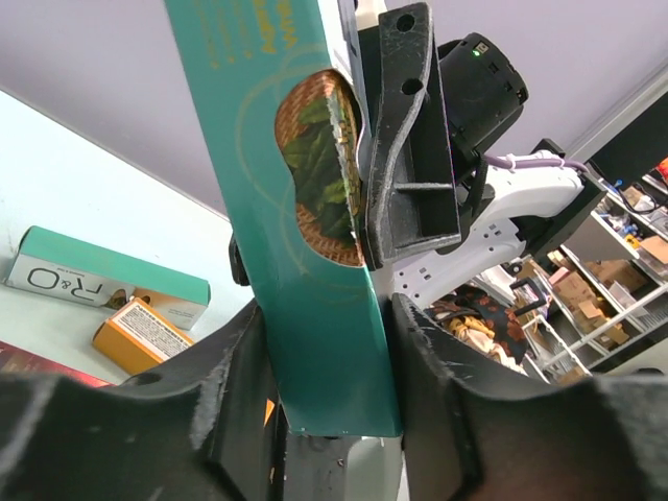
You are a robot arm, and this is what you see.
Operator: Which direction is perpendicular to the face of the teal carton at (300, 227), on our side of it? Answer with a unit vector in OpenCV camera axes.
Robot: [-0.21, 0.25, -0.94]
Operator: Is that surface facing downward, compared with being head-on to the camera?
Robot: yes
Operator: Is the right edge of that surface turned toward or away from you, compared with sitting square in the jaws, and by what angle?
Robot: toward me by 11 degrees
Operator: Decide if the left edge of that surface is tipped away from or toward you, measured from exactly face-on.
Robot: away from me
